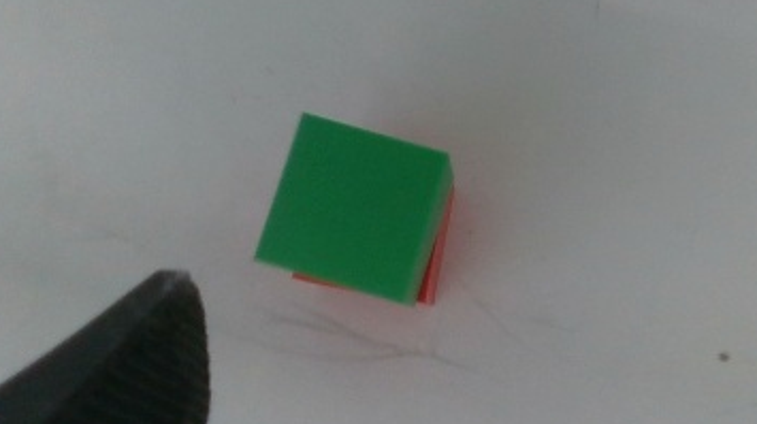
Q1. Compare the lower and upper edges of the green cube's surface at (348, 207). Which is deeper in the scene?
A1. The upper edge.

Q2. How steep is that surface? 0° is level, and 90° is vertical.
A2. 8°.

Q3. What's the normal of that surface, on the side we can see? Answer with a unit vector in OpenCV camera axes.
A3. (0.01, -0.18, -0.98)

